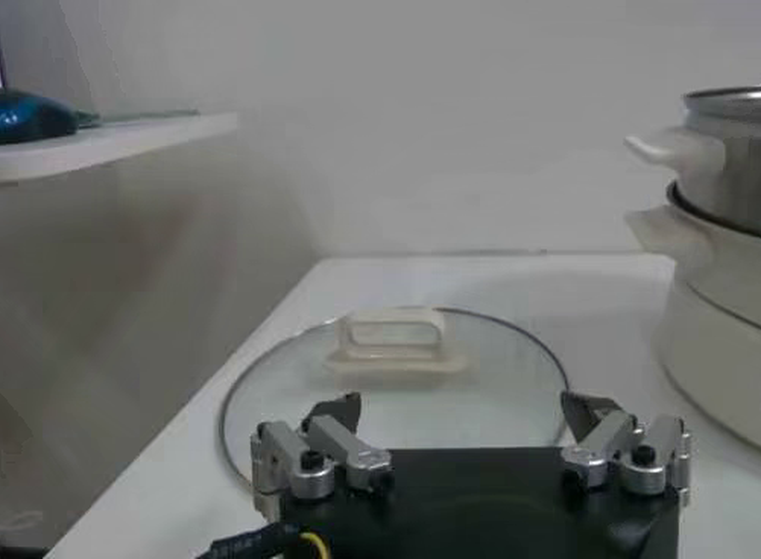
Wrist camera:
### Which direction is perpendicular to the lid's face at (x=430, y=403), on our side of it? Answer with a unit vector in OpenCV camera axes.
x=-0.10, y=-0.91, z=-0.41

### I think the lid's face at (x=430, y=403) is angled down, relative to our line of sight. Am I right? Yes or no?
no

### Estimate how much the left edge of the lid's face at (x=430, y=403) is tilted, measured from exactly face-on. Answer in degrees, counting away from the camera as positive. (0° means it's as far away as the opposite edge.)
5

